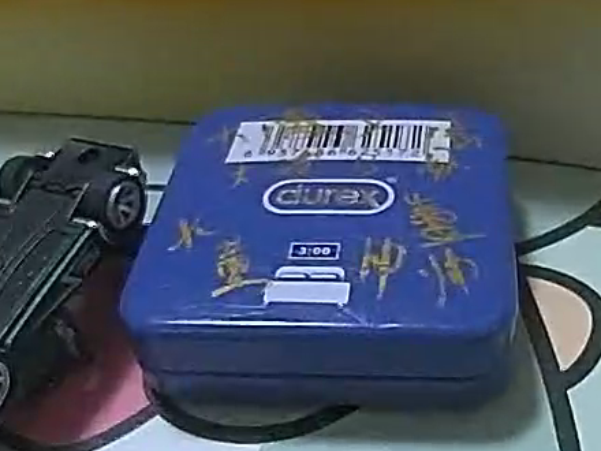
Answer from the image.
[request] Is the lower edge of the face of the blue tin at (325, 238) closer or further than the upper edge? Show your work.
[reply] Normal (right, down, forward): [-0.06, -0.74, -0.67]
Result: closer
